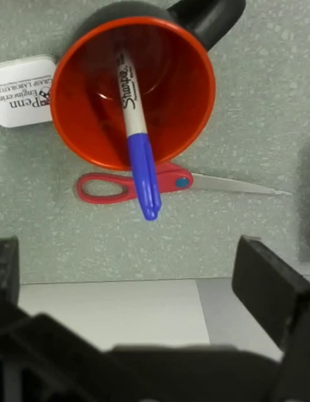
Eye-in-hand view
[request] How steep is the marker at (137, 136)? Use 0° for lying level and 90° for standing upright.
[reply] 50°
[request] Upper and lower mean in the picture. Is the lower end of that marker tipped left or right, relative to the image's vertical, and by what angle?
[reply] 11° right
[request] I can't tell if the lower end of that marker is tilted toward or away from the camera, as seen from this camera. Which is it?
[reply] Toward
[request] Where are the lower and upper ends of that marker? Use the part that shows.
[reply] (153, 220) and (120, 49)
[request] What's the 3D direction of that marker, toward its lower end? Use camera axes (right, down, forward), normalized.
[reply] x=0.18, y=0.96, z=-0.23
